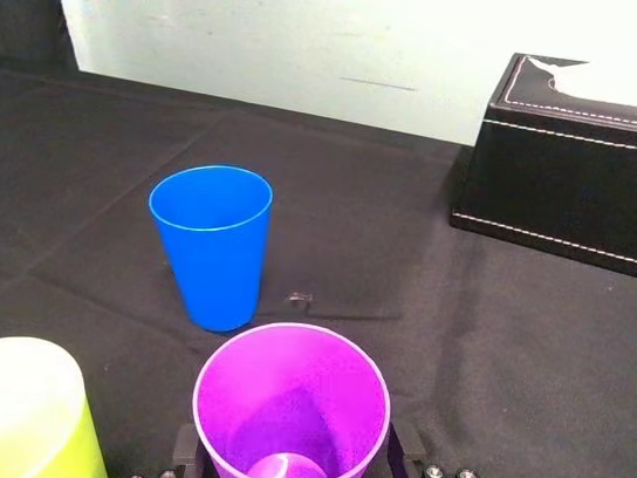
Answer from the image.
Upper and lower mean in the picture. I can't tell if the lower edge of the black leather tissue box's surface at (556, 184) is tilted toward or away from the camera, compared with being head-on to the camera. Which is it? away
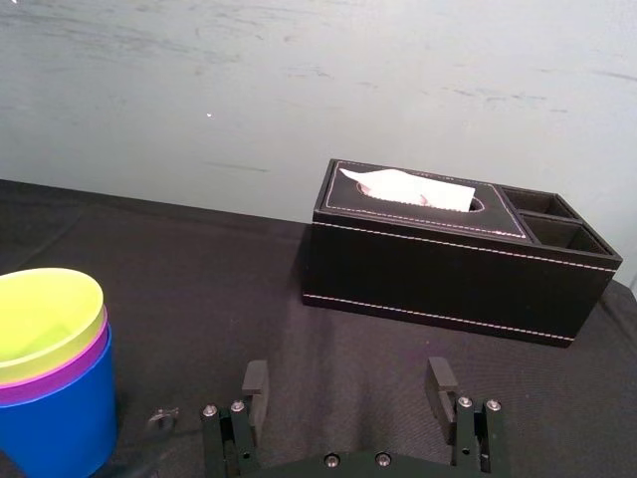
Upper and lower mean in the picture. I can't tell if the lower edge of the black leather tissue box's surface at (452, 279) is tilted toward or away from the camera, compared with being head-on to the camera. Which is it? away
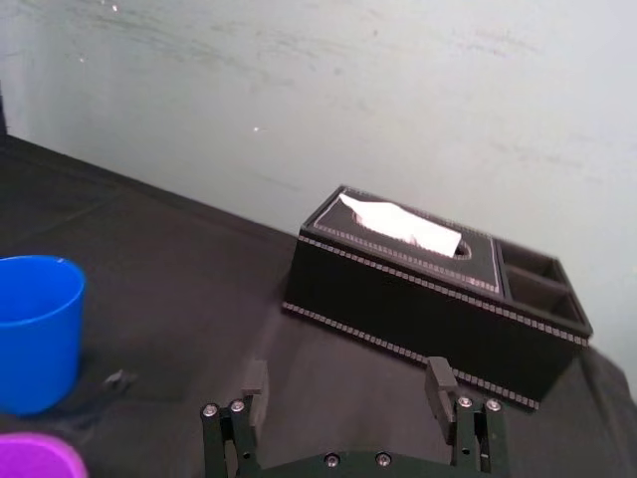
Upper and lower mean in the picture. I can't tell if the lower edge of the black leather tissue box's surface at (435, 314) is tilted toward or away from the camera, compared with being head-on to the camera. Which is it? away
